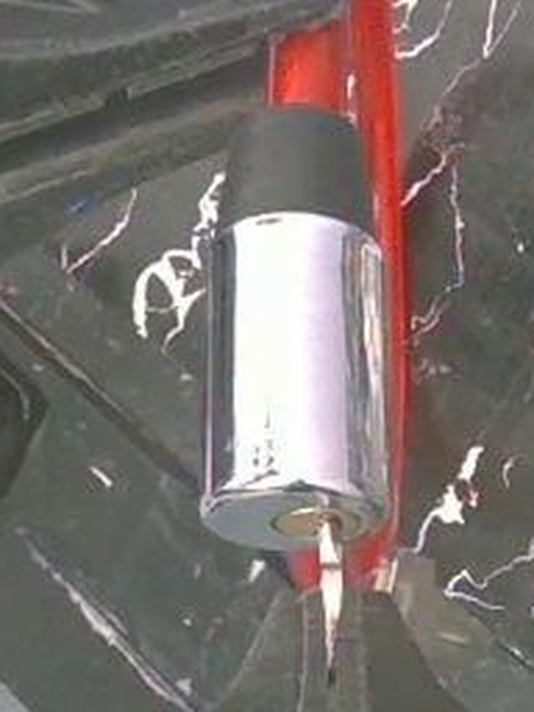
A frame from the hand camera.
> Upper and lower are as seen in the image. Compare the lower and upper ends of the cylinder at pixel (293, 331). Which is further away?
the upper end
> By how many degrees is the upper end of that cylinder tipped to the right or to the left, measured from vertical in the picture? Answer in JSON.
{"direction": "none", "degrees": 0}
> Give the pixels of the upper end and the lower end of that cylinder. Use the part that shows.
(292, 106) and (294, 549)
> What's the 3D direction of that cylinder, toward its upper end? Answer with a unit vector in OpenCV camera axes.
(0.01, -0.89, 0.45)
